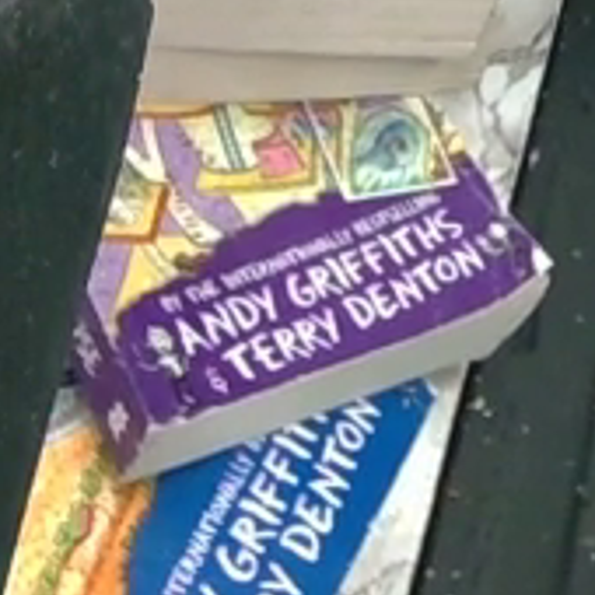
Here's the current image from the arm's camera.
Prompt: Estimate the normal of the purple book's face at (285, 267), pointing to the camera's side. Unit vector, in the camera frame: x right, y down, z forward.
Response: x=0.33, y=-0.58, z=-0.75

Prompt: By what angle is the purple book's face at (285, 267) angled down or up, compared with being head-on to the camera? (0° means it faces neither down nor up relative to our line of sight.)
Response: 38 degrees up

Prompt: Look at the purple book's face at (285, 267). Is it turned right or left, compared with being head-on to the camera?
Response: right

